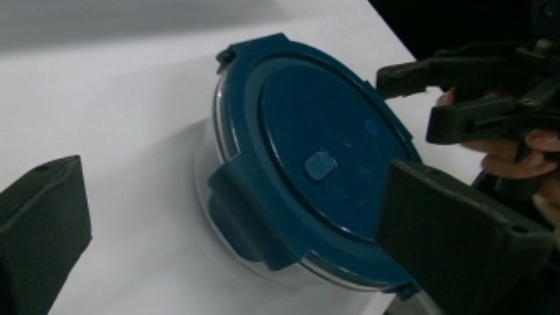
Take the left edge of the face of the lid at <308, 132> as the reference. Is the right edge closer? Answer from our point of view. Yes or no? No.
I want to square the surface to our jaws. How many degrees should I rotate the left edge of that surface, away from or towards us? Turn it 27 deg away from us.
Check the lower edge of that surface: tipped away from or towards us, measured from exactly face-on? Towards.
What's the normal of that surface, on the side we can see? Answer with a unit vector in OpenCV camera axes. [0.59, -0.49, -0.65]
